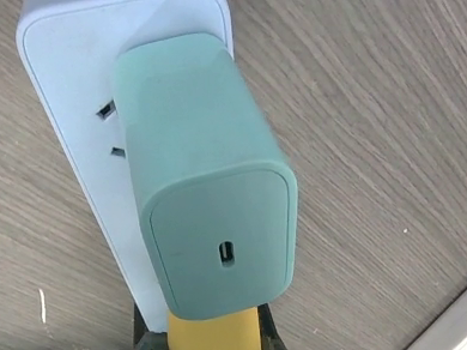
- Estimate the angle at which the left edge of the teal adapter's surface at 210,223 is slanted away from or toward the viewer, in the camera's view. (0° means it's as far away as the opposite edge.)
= toward the viewer by 10 degrees
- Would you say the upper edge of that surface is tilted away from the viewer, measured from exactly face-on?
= nope
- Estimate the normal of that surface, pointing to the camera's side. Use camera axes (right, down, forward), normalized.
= x=0.18, y=0.51, z=-0.84
